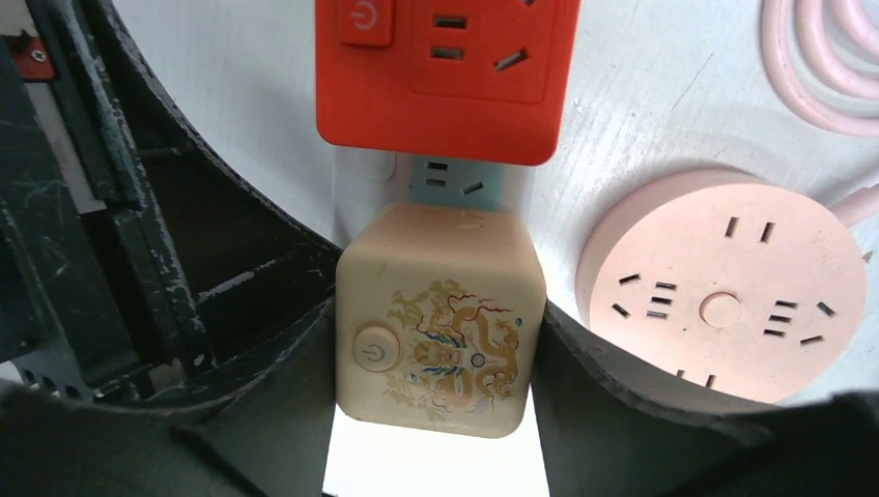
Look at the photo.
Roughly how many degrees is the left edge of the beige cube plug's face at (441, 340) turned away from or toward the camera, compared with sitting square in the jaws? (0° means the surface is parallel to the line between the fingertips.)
Away from the camera by 4 degrees.

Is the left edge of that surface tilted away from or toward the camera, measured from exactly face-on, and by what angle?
Away from the camera by 5 degrees.

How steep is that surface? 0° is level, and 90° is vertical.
7 degrees.

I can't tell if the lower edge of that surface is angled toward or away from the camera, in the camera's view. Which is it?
Away from the camera.

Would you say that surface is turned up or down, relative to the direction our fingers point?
Up.

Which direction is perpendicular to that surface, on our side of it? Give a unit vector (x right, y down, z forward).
x=-0.09, y=0.23, z=-0.97

